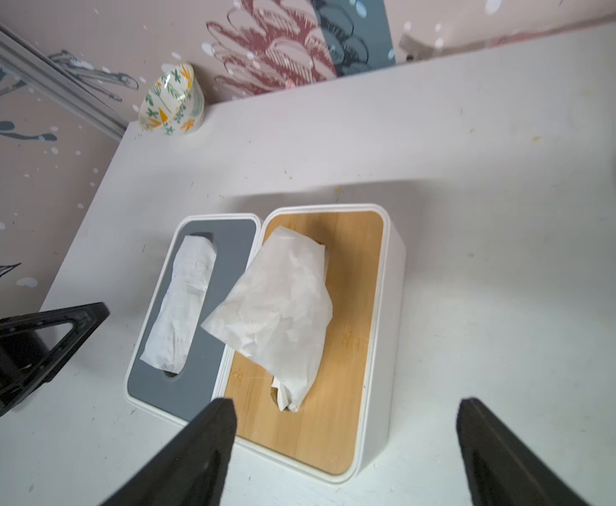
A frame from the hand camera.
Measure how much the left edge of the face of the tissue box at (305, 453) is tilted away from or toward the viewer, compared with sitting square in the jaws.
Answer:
Away by 21 degrees.
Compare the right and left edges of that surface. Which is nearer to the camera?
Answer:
Right.
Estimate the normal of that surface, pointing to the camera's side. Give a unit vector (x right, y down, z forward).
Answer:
(-0.47, -0.33, -0.82)
